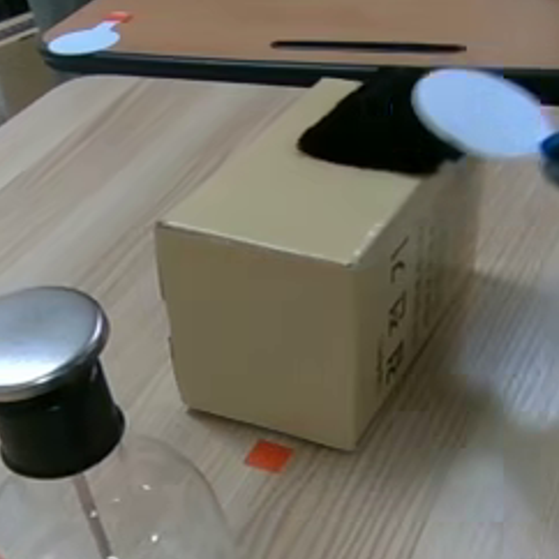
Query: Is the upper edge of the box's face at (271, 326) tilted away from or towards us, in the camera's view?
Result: Towards us
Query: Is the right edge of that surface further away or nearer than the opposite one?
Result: Nearer
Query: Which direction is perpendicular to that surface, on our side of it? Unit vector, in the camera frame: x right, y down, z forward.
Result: [-0.47, 0.46, -0.75]
